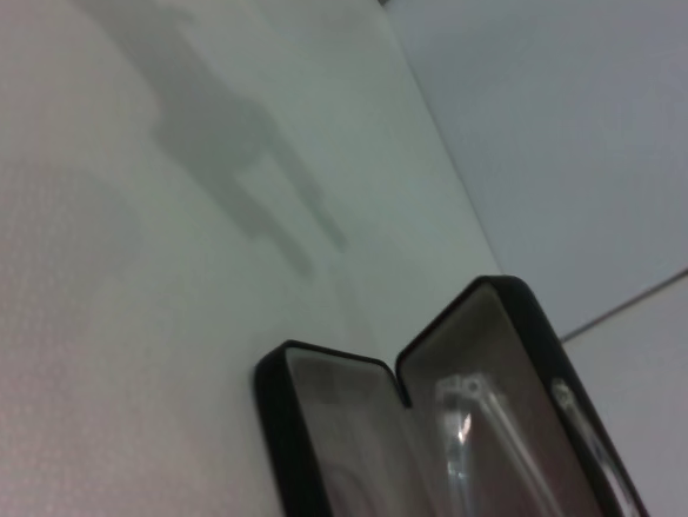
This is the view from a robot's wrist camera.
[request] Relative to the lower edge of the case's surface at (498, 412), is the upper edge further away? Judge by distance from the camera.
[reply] Nope.
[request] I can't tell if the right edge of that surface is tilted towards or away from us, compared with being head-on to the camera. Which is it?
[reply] Towards.
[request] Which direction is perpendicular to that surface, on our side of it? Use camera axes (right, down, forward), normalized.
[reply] x=-0.82, y=0.08, z=-0.57
